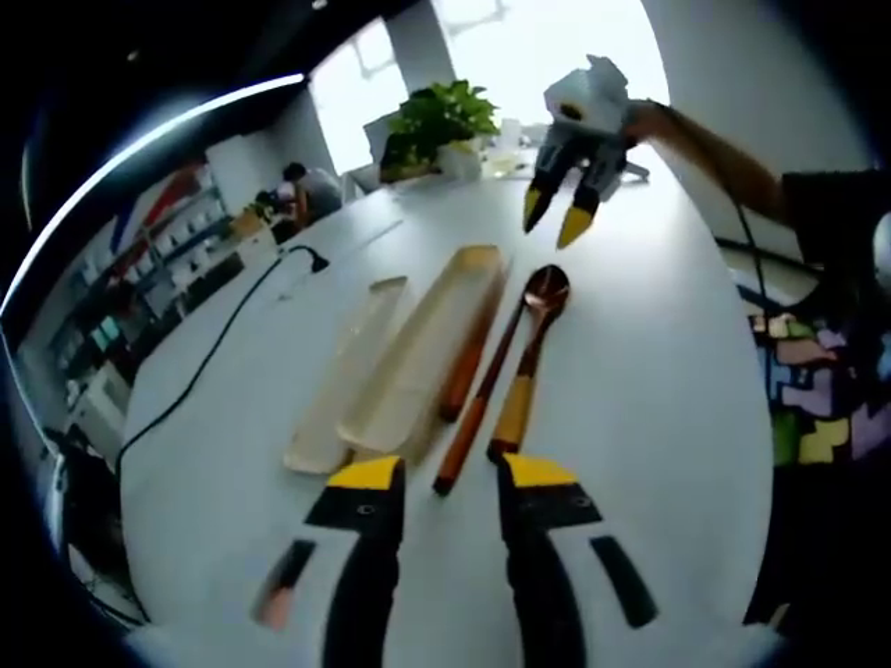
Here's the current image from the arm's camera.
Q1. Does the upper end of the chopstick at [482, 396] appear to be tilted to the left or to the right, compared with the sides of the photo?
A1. Right.

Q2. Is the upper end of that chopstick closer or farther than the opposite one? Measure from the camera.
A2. Farther.

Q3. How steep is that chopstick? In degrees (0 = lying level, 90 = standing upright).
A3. 1 degree.

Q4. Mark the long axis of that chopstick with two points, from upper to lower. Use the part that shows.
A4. [523, 296] and [438, 494]

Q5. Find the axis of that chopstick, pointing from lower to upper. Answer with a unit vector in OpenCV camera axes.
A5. [0.40, -0.64, 0.66]

